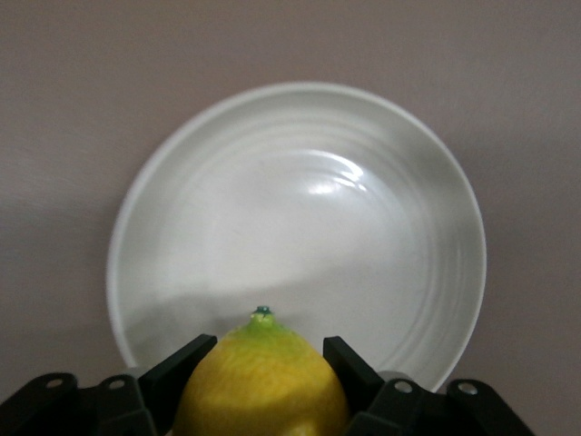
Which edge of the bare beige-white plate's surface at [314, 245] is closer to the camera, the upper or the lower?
The upper edge.

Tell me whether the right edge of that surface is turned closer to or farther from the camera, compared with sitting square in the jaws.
Farther from the camera.

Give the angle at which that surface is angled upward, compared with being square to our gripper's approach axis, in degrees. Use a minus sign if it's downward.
-2

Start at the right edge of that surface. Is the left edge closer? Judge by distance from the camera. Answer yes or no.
Yes.

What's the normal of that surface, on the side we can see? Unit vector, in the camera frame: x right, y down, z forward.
(0.18, 0.10, -0.98)

